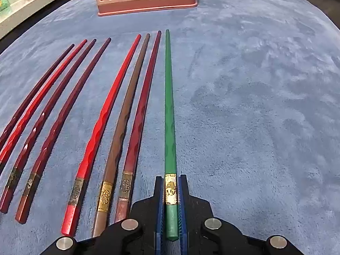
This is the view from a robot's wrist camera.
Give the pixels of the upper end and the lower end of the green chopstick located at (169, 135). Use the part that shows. (167, 29) and (172, 240)
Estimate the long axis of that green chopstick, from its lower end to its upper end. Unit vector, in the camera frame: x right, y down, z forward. (-0.02, -0.76, 0.65)
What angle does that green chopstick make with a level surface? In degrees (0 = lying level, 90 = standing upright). 2°
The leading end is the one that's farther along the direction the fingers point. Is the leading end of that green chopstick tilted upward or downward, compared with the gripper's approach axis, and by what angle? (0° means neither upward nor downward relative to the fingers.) Up by 36°
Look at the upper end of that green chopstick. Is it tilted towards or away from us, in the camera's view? Away
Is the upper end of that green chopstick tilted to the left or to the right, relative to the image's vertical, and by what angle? Left by 1°
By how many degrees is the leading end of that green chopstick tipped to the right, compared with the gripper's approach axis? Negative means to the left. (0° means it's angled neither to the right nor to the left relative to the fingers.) -2
